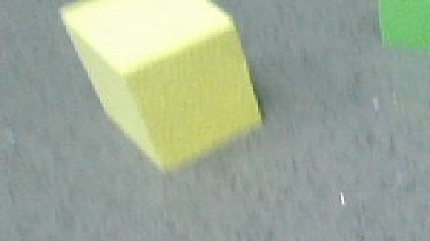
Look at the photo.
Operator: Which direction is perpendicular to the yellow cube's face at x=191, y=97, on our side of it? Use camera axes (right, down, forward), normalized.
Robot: [0.49, 0.46, -0.74]
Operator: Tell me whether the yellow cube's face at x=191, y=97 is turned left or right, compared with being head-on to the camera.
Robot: right
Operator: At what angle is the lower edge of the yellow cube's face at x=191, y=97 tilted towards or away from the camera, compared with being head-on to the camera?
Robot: 30 degrees away from the camera
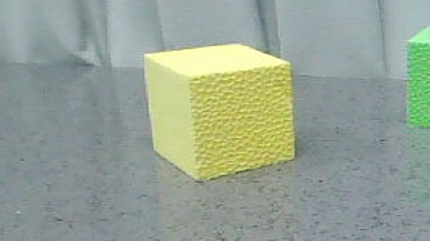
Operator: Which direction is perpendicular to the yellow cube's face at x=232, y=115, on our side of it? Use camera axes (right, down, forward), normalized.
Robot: [0.41, 0.28, -0.87]
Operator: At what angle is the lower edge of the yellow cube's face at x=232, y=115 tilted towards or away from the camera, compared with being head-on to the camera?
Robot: 18 degrees away from the camera
